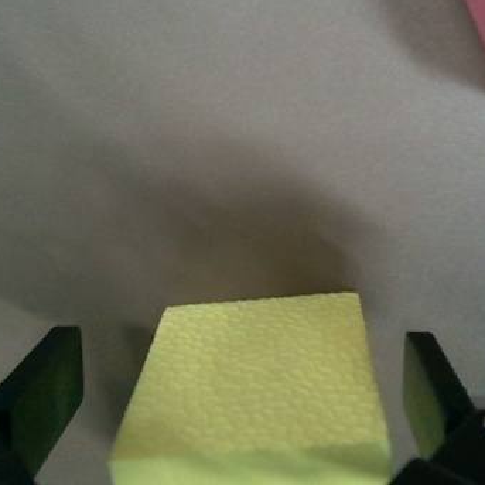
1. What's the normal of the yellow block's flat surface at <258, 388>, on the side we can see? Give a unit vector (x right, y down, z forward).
[-0.12, -0.90, -0.41]
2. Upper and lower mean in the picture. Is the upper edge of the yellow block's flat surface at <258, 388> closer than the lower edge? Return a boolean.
False
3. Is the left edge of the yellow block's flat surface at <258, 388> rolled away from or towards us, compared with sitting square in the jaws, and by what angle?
Away from us by 4 degrees.
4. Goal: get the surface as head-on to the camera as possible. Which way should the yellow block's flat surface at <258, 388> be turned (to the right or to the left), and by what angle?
Turn it to the right by 10 degrees.
